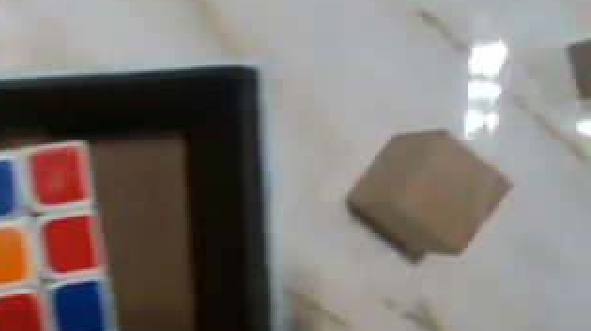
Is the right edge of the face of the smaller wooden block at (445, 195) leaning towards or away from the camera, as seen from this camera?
Away from the camera.

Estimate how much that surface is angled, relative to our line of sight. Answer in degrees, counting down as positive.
4

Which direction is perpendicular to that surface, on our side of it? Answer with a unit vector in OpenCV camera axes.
[0.37, 0.03, -0.93]

